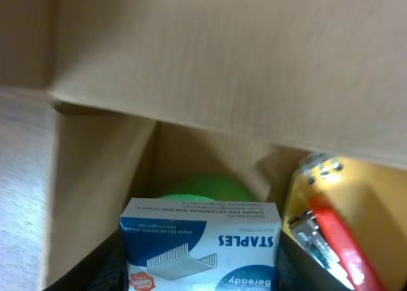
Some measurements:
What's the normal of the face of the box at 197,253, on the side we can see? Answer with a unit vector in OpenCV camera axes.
x=-0.04, y=0.22, z=-0.97
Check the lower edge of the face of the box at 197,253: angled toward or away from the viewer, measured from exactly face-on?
away from the viewer
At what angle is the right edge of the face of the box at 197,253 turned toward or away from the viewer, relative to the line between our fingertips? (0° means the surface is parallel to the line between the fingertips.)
3 degrees toward the viewer
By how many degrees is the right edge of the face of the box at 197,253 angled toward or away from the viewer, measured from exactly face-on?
5 degrees toward the viewer
